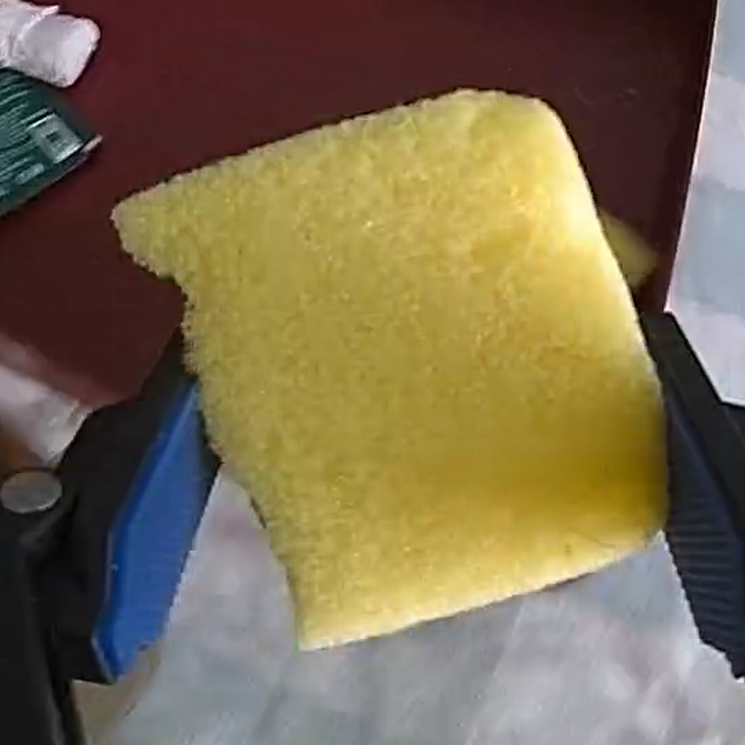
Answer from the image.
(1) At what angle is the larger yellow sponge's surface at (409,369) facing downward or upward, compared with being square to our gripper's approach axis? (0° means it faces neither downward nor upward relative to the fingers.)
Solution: 37° upward
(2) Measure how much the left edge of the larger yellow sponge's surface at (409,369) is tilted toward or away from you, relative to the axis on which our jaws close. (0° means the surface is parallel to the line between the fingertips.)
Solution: 2° away from me
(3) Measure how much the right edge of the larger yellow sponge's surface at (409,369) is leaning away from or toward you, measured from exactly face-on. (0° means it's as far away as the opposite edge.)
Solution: 3° toward me
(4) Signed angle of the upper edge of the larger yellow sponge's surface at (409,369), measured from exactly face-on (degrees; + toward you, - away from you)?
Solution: -5
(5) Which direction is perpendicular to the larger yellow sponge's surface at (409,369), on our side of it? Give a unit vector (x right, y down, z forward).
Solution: x=-0.09, y=-0.08, z=-0.99
